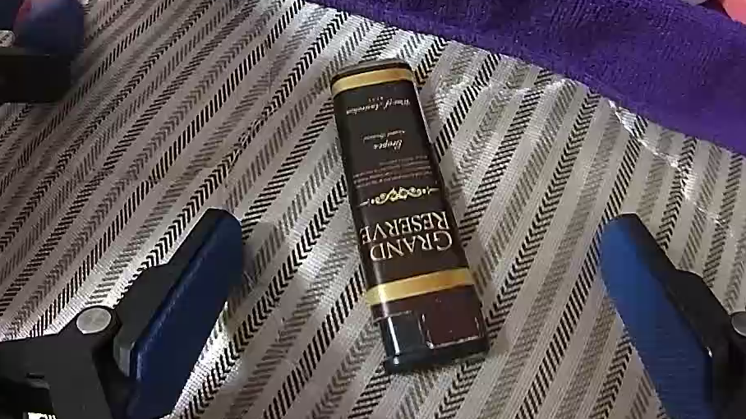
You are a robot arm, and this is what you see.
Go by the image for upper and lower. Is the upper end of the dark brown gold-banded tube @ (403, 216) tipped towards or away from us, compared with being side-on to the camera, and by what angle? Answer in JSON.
{"direction": "away", "degrees": 22}
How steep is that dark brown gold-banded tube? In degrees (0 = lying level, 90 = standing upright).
0°.
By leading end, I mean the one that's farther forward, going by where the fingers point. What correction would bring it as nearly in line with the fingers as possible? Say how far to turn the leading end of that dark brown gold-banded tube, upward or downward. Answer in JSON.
{"turn": "down", "degrees": 40}
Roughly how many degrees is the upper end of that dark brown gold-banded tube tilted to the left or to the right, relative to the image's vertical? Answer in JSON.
{"direction": "left", "degrees": 13}
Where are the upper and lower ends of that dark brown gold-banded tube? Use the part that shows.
(370, 62) and (438, 368)
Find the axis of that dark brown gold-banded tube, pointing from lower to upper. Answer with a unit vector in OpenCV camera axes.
x=-0.17, y=-0.91, z=0.37
